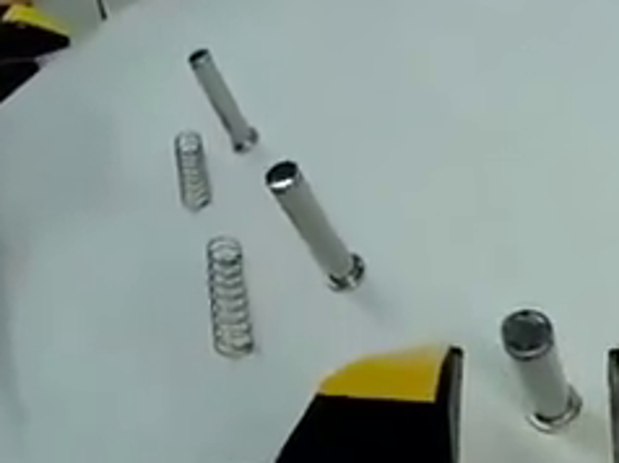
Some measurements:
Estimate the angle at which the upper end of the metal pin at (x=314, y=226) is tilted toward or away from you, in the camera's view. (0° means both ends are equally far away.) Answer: 45 degrees toward
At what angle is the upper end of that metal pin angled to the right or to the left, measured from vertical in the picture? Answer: 33 degrees left
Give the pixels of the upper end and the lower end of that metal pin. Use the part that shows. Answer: (x=275, y=165) and (x=354, y=286)
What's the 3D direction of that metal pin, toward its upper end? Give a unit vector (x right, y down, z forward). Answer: (-0.40, -0.60, -0.70)
